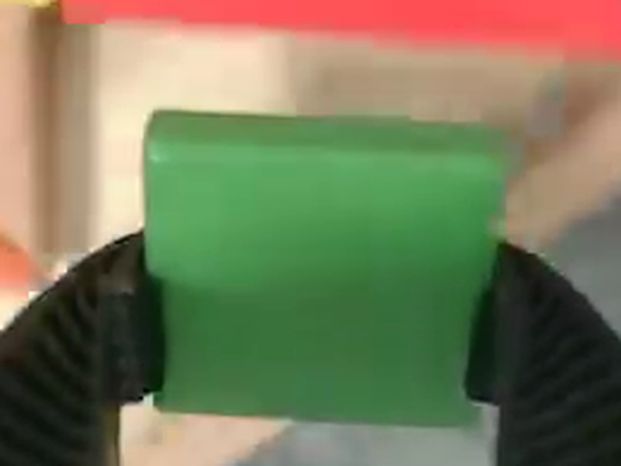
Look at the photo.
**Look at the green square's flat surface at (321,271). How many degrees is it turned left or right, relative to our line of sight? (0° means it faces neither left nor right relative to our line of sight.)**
Left by 2°

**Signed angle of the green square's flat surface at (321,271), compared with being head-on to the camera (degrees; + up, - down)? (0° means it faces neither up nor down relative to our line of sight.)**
-33

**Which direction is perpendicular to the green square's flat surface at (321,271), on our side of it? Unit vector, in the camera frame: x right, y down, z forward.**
x=-0.04, y=0.52, z=-0.85

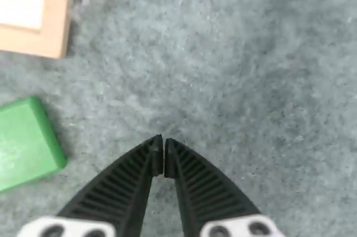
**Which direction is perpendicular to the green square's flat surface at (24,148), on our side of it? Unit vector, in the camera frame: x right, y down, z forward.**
x=0.15, y=0.10, z=-0.98

